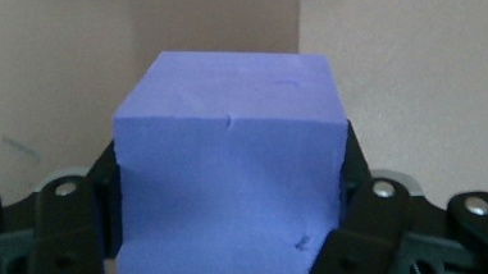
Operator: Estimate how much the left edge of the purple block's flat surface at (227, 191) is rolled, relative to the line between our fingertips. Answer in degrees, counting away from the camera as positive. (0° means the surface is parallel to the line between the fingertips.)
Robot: 1
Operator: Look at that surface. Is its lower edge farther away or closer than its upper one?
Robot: farther away
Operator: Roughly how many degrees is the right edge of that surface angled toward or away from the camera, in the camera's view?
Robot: 6° toward the camera
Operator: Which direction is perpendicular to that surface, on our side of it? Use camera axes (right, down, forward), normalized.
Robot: x=-0.06, y=0.38, z=-0.92
